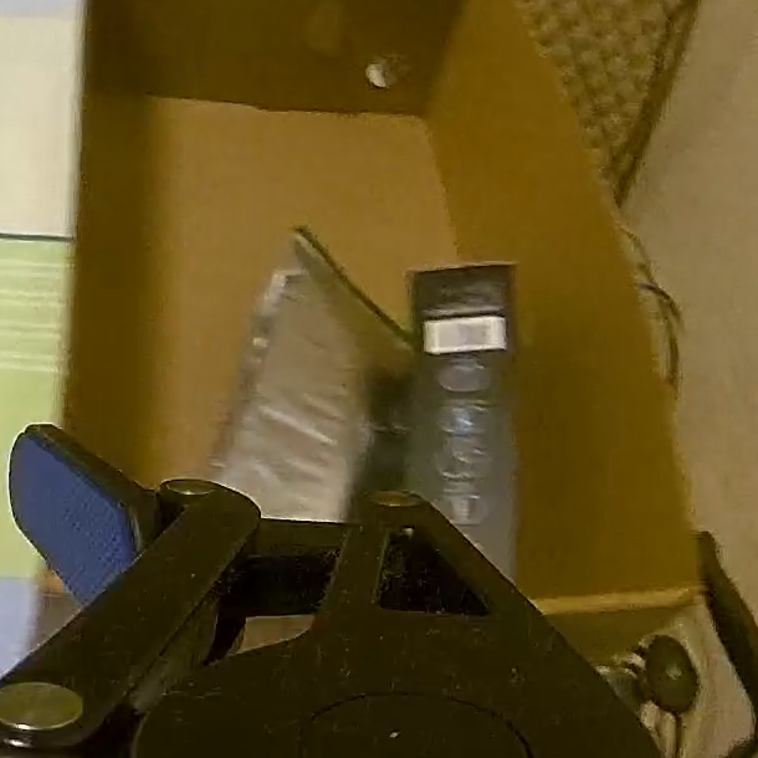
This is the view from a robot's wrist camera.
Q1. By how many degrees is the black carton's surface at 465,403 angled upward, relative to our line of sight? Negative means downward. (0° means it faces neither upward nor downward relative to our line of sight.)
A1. 25

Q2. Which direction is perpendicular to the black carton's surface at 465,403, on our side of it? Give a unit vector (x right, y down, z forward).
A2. [-0.11, -0.44, -0.89]

